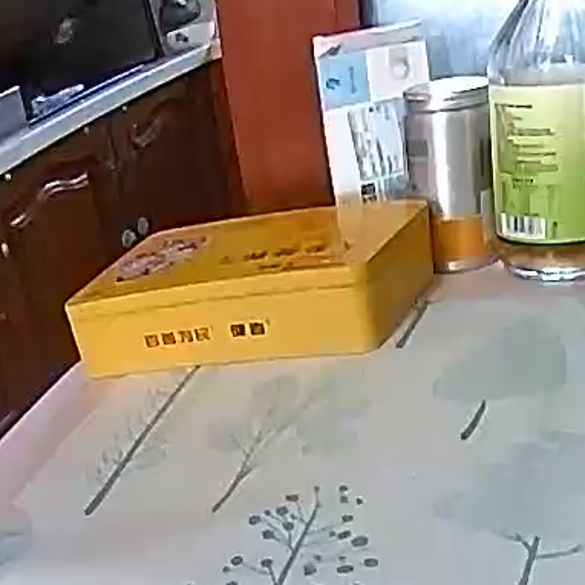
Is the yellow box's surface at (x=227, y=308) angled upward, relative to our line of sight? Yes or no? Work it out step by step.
Normal (right, down, forward): (-0.41, 0.33, -0.85)
Result: No

